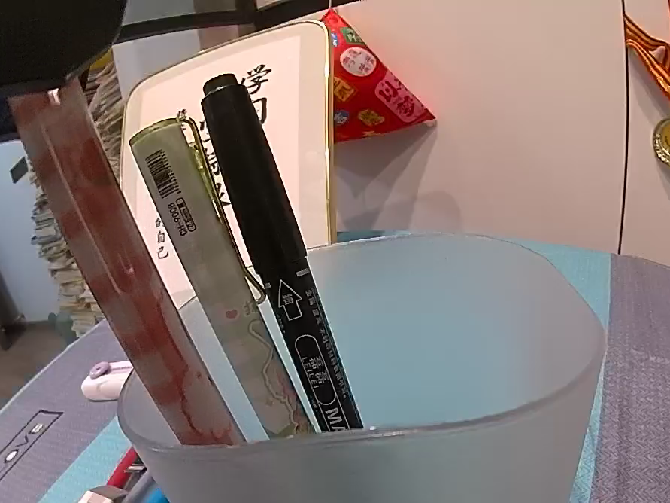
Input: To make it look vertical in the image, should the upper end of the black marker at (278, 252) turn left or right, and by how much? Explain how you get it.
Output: Ends: upper (219, 75); lower (343, 434)
Result: turn it 19 degrees right
